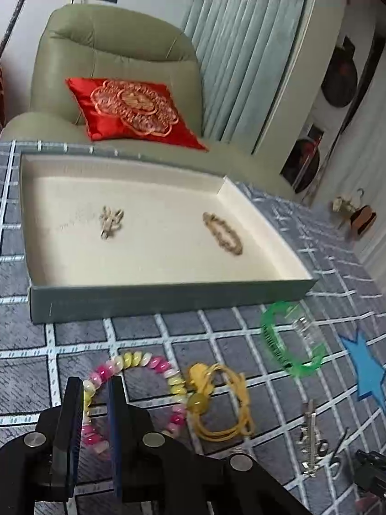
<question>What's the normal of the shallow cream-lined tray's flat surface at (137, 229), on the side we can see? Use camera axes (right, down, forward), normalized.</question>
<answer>x=0.42, y=-0.73, z=-0.55</answer>
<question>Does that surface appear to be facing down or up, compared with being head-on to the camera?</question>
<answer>up</answer>
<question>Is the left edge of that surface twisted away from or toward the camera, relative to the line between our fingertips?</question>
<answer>toward</answer>
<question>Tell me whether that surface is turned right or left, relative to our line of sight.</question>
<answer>right</answer>
